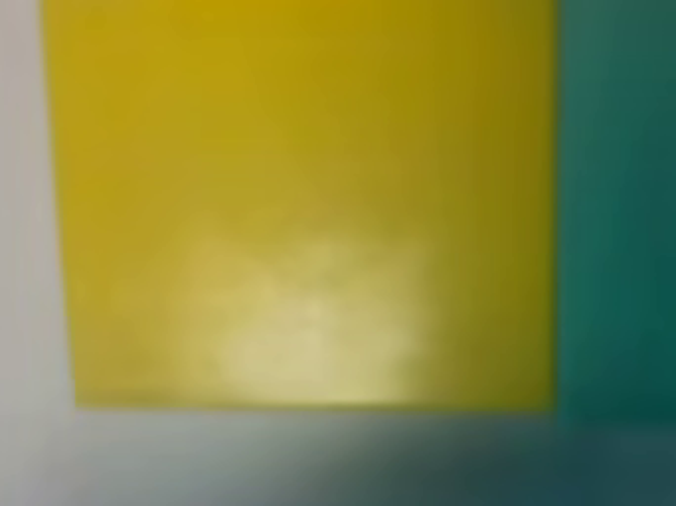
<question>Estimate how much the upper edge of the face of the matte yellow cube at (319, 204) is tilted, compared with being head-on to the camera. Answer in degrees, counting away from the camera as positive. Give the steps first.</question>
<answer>Normal (right, down, forward): x=-0.14, y=0.03, z=-0.99
Result: 0</answer>
